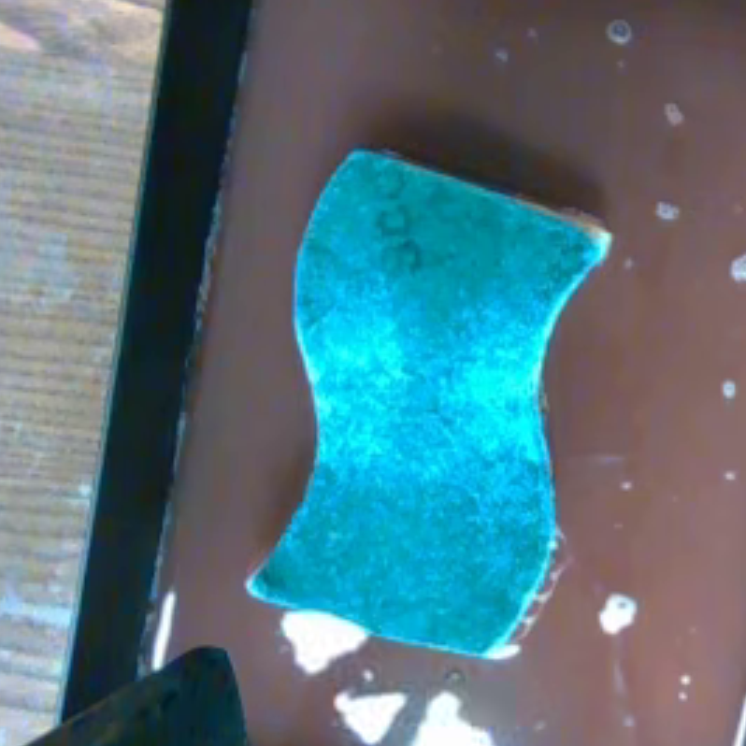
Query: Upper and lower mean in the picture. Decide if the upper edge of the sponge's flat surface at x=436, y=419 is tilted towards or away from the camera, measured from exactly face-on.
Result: towards
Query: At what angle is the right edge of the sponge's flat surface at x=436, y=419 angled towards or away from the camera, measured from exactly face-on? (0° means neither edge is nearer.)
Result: 2 degrees towards
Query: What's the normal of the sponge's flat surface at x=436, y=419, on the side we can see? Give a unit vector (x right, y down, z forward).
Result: [-0.09, 0.15, -0.98]
